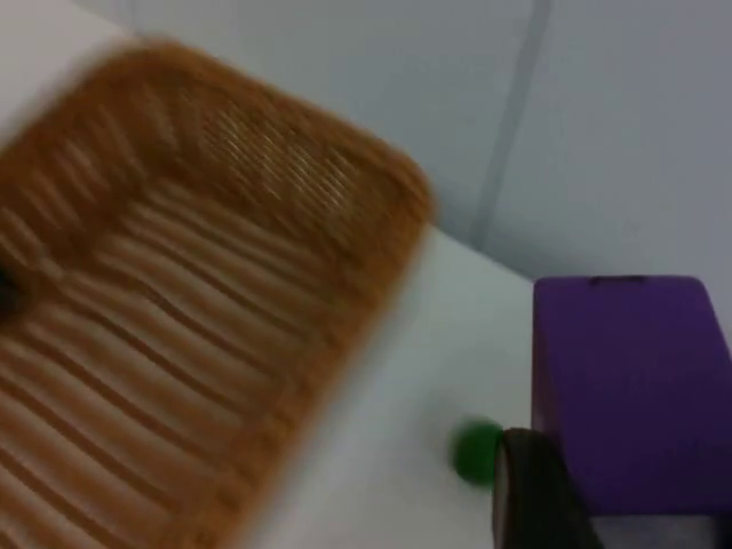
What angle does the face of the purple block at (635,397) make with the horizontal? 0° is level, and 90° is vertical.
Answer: 11°
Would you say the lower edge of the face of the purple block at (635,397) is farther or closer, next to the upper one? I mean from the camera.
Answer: closer
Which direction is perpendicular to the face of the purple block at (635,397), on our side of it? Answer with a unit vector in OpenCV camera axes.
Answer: [-0.08, -0.63, -0.77]
